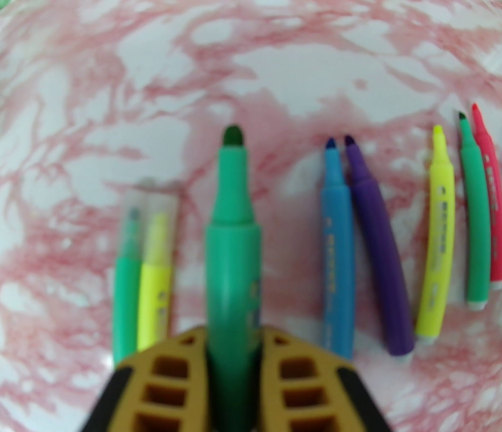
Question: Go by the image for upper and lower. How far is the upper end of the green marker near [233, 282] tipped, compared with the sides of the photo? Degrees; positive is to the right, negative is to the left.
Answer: 0

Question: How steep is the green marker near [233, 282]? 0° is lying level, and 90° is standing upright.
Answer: 1°

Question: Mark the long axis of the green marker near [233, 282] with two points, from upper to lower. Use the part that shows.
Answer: [234, 125] and [233, 431]

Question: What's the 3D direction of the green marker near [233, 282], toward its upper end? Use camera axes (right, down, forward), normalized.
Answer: x=0.00, y=-0.99, z=0.11

